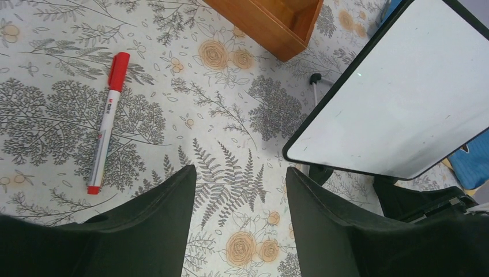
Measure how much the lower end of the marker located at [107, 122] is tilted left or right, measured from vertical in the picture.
12 degrees left.
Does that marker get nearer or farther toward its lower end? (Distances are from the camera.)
Nearer.
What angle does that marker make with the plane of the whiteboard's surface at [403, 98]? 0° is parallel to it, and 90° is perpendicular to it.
52 degrees.
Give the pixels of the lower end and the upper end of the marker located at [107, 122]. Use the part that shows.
[92, 194] and [122, 51]
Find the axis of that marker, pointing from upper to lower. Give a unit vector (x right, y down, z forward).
x=-0.09, y=0.97, z=-0.20
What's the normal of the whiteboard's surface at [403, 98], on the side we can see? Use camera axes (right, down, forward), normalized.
x=0.24, y=0.69, z=-0.68
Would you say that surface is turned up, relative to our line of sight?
No.
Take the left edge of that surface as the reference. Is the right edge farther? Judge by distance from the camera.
Yes.
